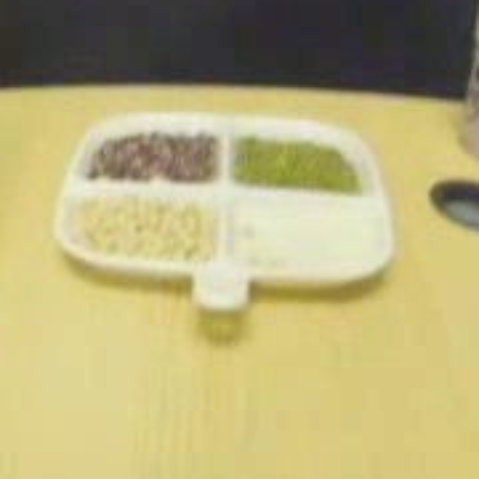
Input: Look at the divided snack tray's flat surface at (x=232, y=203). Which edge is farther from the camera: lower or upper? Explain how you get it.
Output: Normal (right, down, forward): (0.04, -0.82, -0.57)
Result: The upper edge
